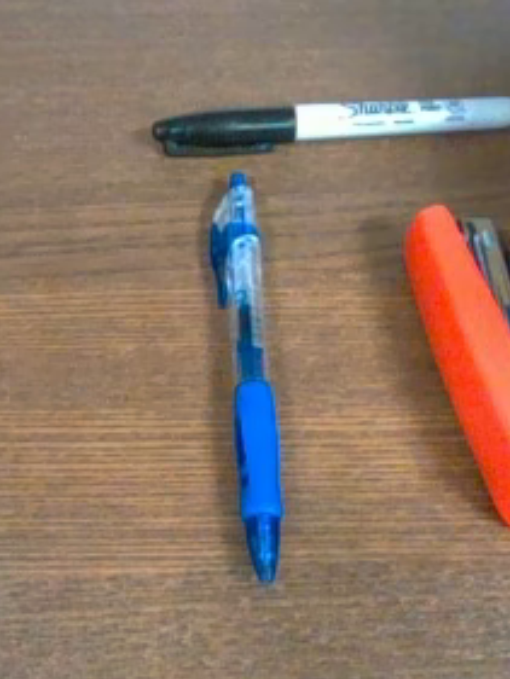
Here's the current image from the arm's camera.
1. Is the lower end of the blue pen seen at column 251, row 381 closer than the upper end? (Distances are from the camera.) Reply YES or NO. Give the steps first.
Ends: lower column 272, row 583; upper column 228, row 173
Axis, upper to lower (right, down, forward): x=0.09, y=0.78, z=-0.62
Result: YES
